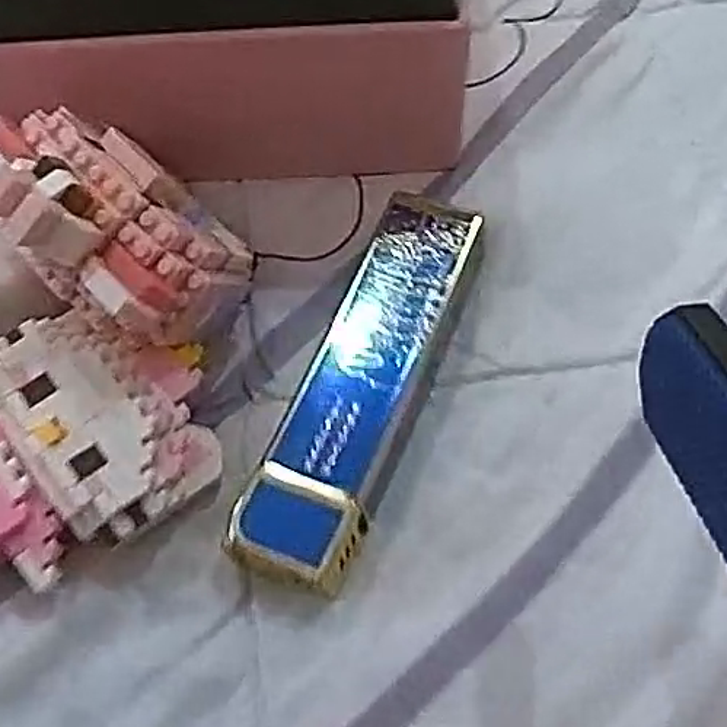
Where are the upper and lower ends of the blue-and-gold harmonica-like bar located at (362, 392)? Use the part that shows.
(443, 200) and (275, 580)
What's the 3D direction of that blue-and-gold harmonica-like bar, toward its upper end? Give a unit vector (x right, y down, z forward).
(0.36, -0.85, 0.37)
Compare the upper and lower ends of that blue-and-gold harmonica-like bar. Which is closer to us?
The lower end
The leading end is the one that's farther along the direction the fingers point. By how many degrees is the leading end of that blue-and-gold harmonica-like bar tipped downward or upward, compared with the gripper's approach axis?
Upward by 35°
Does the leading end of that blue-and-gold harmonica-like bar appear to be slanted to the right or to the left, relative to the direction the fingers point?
To the right
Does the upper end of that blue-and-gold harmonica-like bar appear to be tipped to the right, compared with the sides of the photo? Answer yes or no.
Yes
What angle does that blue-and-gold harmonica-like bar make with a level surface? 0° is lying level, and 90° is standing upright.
0°
